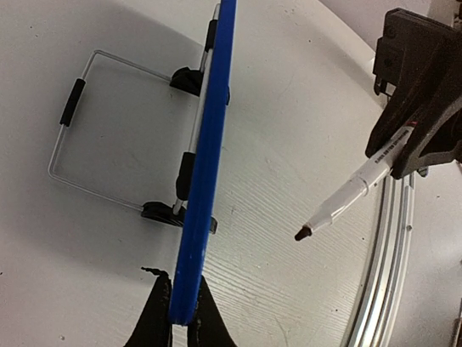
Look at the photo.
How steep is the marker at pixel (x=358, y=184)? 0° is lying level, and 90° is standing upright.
16°
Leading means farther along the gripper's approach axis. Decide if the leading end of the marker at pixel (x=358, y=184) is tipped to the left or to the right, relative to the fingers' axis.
right
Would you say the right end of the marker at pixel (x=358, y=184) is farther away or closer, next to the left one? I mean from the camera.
farther away
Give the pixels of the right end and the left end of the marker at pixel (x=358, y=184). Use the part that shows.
(x=415, y=122) and (x=296, y=240)
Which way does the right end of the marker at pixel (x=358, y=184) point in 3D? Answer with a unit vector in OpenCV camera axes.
(0.80, -0.52, 0.28)
